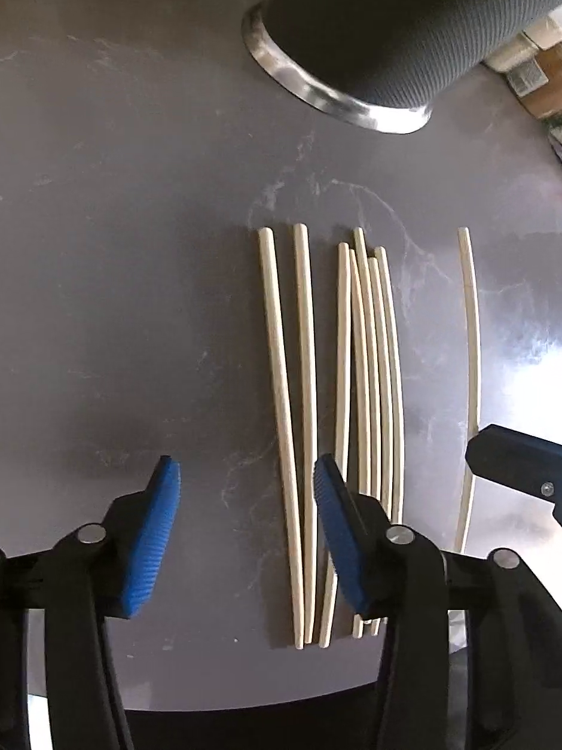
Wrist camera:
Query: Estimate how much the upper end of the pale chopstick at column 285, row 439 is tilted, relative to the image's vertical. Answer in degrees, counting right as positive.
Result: -5
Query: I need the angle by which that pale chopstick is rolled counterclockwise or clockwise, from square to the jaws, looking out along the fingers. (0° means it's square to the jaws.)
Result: 6 degrees counterclockwise.
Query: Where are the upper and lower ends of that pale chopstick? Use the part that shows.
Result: column 263, row 227 and column 300, row 648
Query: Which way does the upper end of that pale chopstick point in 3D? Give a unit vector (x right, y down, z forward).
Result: x=-0.10, y=-0.99, z=-0.07
